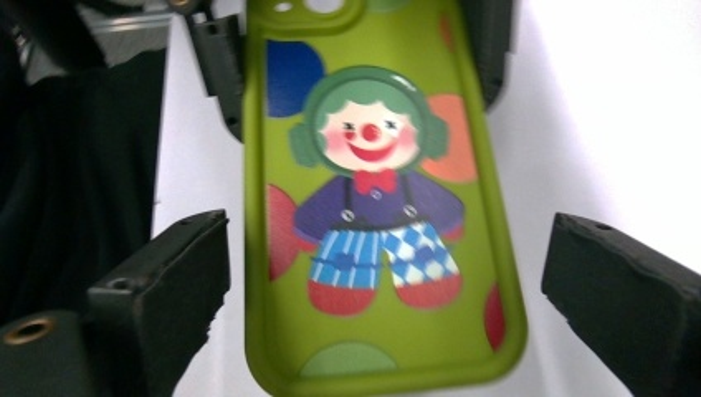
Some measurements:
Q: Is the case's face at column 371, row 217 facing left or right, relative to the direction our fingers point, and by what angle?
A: 1 degree right
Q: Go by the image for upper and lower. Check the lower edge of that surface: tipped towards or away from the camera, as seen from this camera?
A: towards the camera
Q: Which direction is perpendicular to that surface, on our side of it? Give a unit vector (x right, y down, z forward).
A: [0.03, -0.28, -0.96]
